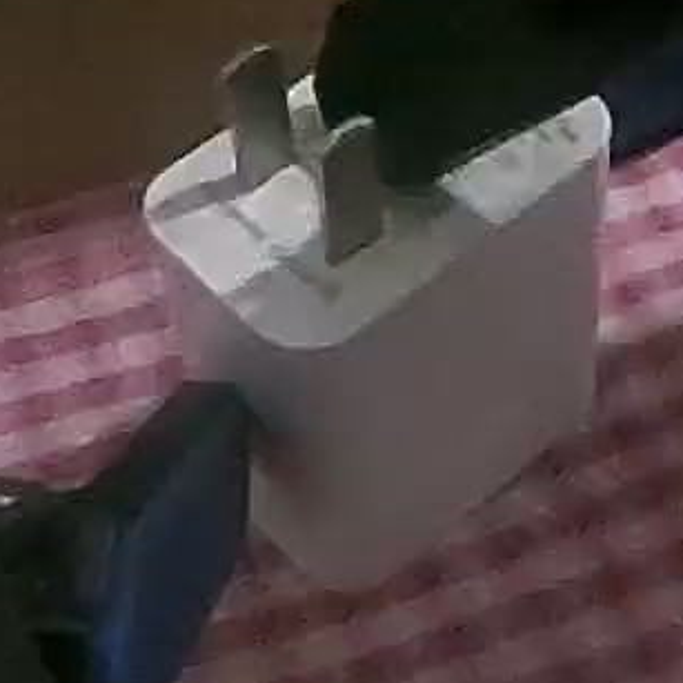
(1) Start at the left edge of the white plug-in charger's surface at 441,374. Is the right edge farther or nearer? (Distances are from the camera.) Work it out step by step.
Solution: Normal (right, down, forward): [0.65, 0.62, -0.45]
Result: Farther.
